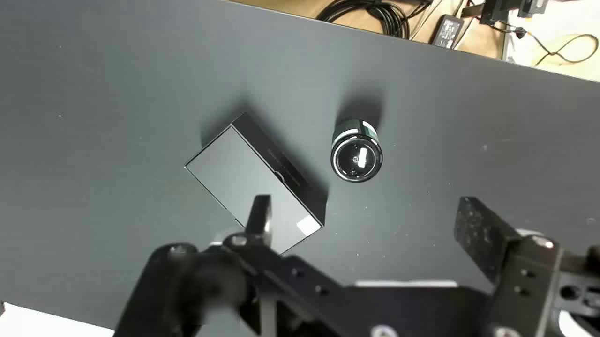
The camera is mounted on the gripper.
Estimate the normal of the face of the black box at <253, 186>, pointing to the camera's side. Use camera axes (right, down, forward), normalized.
(-0.12, 0.36, -0.93)
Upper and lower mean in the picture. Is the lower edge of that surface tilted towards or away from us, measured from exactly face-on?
Away from us.
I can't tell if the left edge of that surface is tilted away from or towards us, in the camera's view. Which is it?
Away from us.
